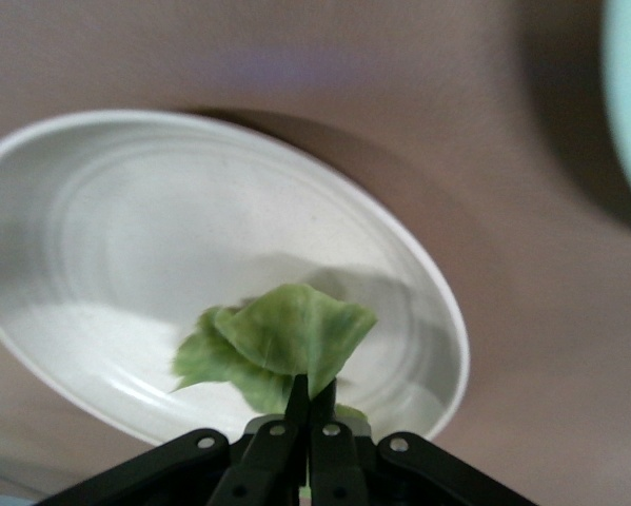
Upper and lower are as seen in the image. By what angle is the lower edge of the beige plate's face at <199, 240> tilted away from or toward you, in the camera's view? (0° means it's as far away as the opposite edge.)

Away from me by 41°

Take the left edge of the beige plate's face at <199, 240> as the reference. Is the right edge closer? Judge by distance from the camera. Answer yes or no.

Yes

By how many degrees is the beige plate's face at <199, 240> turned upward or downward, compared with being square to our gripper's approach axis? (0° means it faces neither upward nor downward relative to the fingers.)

Downward by 34°

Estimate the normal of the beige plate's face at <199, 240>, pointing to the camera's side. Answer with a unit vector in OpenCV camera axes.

(-0.19, 0.62, -0.76)

